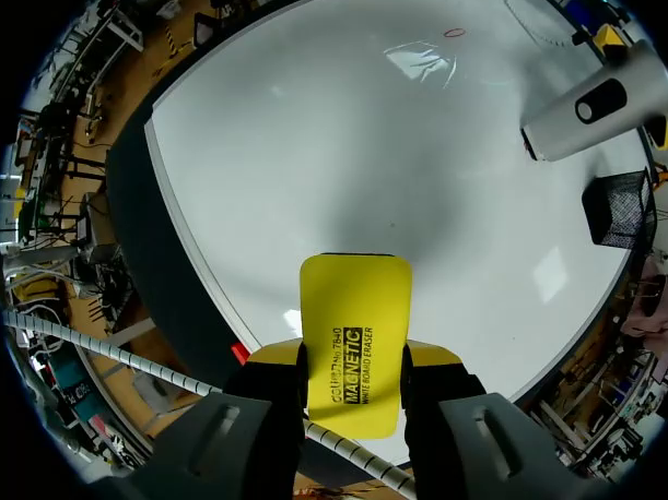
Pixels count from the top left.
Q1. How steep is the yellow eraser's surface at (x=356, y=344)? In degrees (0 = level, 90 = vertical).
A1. 5 degrees

